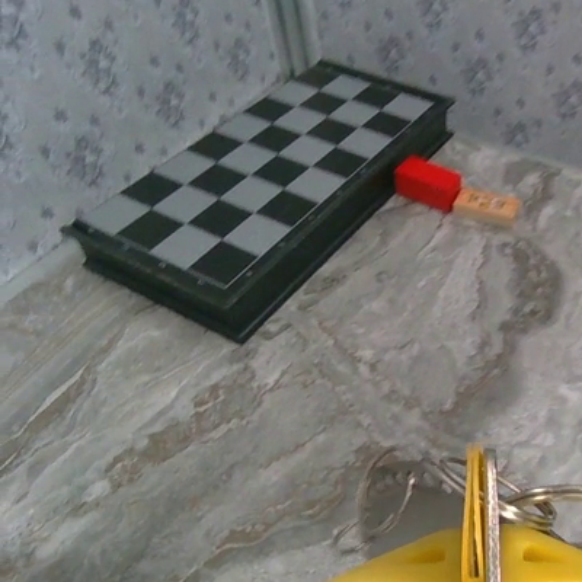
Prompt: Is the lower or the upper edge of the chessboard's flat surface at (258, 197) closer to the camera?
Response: Lower

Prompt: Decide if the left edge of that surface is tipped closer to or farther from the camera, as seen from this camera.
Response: Farther

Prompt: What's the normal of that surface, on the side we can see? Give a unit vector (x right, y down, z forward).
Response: x=-0.18, y=-0.69, z=-0.70

